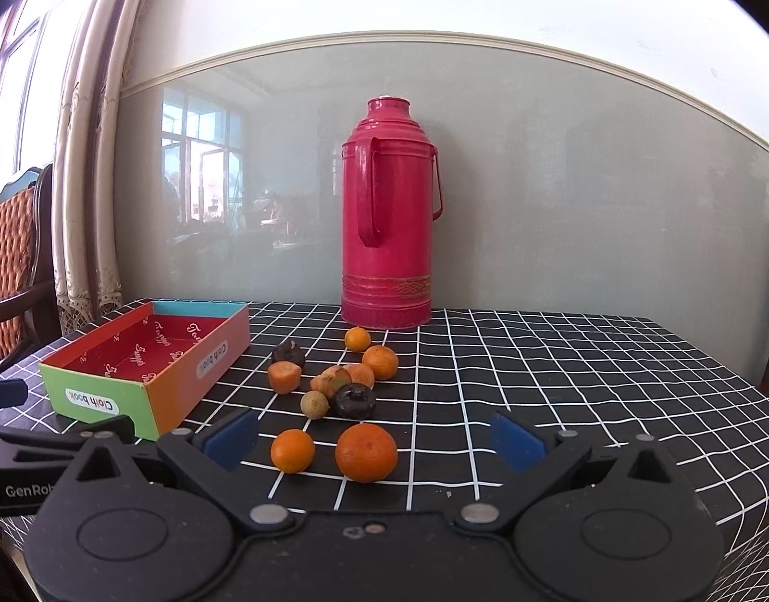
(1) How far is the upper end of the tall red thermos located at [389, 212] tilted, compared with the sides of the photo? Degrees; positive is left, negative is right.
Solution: -3
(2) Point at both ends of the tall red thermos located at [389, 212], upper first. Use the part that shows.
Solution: [394, 96] and [383, 329]
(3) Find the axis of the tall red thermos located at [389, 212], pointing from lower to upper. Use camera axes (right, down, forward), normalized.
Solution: [0.05, -0.96, -0.28]
